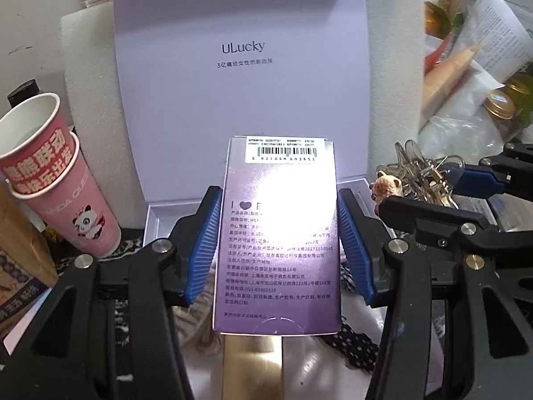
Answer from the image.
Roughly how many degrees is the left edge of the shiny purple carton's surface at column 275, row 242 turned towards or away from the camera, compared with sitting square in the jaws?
Towards by 2 deg
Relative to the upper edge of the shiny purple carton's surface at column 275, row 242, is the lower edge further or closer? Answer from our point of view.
Closer
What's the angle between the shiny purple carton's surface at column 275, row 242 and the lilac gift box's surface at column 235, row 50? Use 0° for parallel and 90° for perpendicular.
49 deg
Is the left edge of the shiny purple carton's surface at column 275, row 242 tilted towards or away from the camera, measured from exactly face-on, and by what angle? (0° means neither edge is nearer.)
Towards by 2 deg
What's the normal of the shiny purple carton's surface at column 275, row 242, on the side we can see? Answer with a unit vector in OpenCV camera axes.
[0.01, -0.32, -0.95]
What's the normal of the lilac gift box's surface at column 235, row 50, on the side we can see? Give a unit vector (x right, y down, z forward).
[0.11, 0.49, -0.86]
